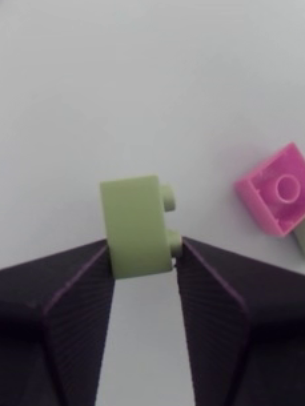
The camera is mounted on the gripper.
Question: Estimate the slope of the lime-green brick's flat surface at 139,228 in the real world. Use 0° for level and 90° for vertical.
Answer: 6 degrees

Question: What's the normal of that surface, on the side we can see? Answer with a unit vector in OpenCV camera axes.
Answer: x=0.02, y=0.05, z=-1.00

